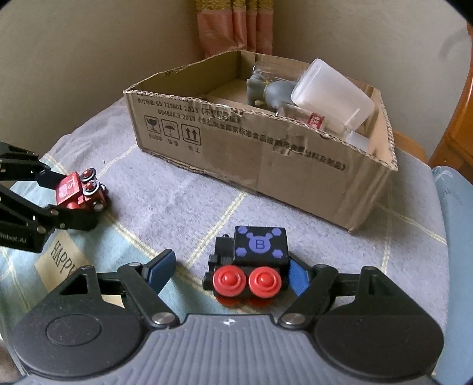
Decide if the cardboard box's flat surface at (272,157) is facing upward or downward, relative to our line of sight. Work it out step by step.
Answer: Normal (right, down, forward): (-0.46, 0.64, -0.62)
Result: Down
